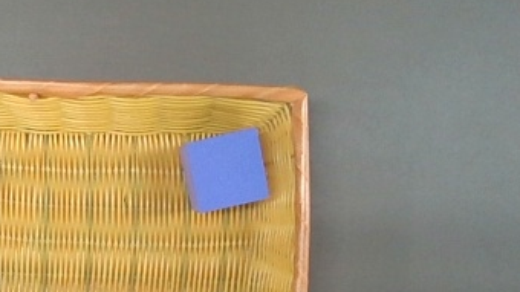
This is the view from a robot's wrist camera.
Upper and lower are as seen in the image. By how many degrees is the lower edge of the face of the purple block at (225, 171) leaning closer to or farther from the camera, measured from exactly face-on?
closer by 3°

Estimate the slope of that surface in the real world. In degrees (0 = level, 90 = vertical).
3°

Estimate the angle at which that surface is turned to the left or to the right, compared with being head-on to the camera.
right by 6°

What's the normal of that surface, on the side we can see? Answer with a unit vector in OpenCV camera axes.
(0.16, -0.09, -0.98)

